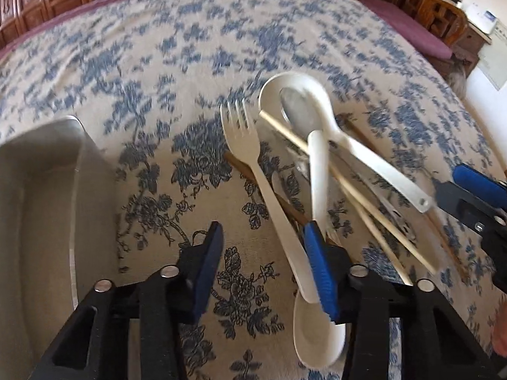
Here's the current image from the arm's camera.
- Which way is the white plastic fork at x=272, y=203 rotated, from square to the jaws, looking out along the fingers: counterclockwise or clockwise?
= Counterclockwise
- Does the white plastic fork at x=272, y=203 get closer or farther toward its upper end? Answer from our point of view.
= Farther
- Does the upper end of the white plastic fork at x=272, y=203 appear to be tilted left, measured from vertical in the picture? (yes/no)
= Yes
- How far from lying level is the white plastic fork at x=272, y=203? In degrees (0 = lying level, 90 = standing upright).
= 5°
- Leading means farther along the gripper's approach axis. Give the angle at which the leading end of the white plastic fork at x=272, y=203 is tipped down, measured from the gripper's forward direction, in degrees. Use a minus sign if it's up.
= -41
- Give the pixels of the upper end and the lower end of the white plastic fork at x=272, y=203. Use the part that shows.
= x=226, y=102 and x=318, y=303
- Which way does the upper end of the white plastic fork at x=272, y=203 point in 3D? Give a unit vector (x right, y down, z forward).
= (-0.35, -0.82, 0.45)
